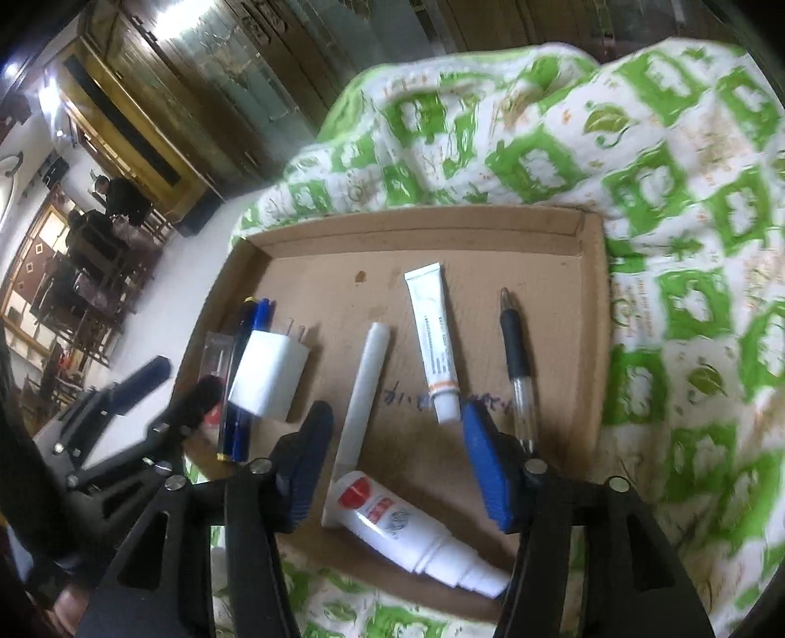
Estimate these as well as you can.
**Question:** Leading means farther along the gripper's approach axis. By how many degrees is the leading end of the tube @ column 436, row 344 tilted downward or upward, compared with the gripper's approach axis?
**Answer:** Up by 41°.

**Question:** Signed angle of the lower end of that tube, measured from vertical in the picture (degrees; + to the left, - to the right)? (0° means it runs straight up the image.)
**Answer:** -10

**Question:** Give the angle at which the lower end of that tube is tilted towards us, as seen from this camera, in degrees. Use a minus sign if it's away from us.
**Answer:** 34

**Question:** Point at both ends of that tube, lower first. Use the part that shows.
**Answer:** column 449, row 422 and column 421, row 265

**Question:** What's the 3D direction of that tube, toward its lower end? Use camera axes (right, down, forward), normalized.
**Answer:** [0.07, 0.80, -0.60]

